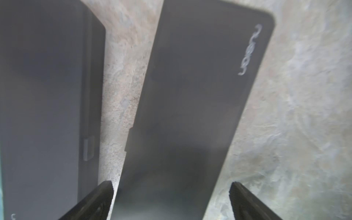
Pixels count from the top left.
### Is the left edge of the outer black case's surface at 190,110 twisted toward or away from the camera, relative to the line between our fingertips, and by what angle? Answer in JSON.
{"direction": "away", "degrees": 2}

